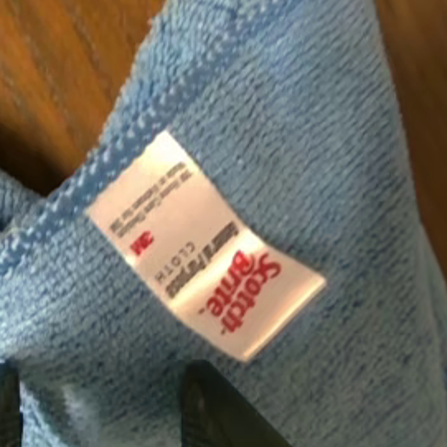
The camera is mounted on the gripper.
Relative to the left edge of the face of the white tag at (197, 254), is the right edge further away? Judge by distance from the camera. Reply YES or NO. YES
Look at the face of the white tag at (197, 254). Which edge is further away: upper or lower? lower
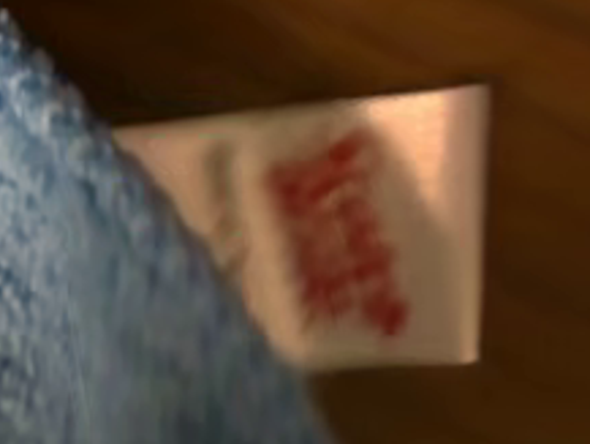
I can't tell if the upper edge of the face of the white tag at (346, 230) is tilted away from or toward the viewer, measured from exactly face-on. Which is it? toward
